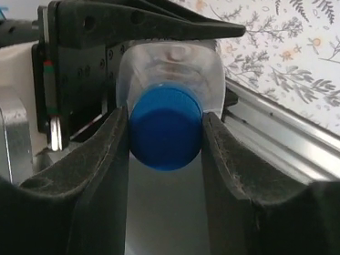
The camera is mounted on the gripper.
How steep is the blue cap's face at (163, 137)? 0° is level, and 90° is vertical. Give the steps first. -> Normal (right, down, forward): x=-0.03, y=0.41, z=-0.91
Up: x=-0.80, y=0.15, z=-0.57
Result: 52 degrees
